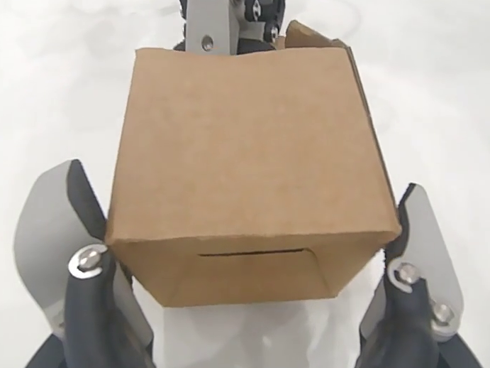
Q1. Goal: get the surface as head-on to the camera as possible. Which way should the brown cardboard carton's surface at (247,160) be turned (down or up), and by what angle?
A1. turn it 37° down

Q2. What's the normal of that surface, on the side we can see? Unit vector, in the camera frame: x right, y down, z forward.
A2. (-0.01, -0.54, -0.84)

